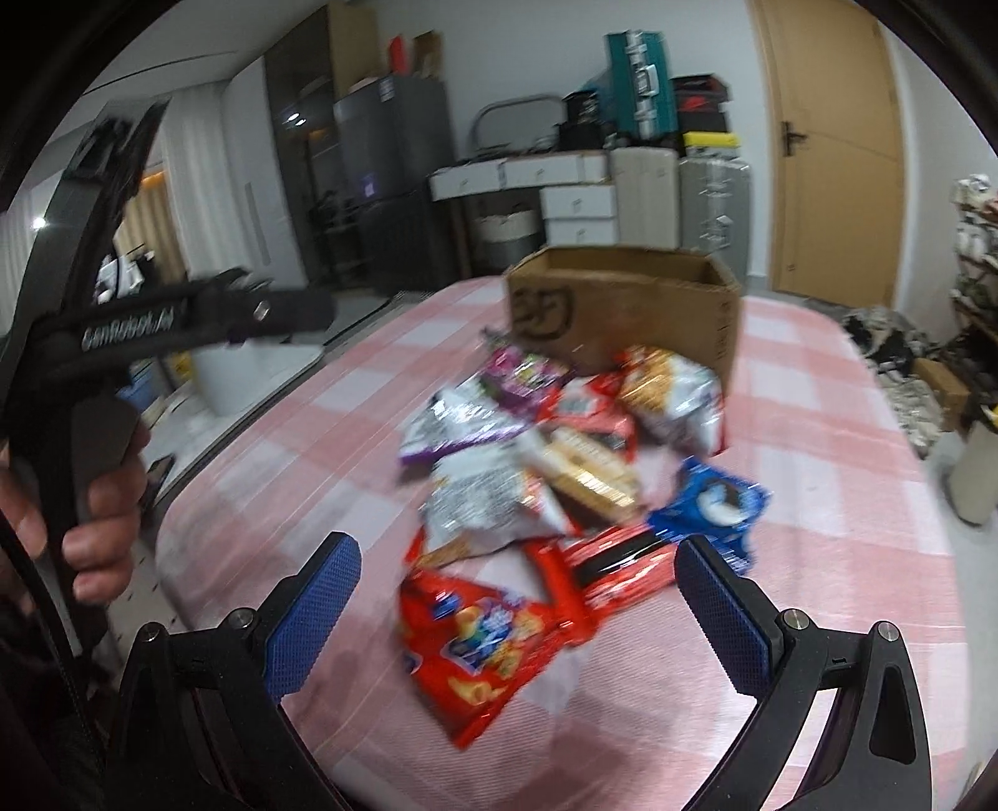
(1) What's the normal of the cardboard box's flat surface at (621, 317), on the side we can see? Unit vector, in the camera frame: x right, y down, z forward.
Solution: [-0.38, 0.53, -0.76]
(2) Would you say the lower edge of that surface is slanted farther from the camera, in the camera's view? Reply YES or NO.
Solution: YES
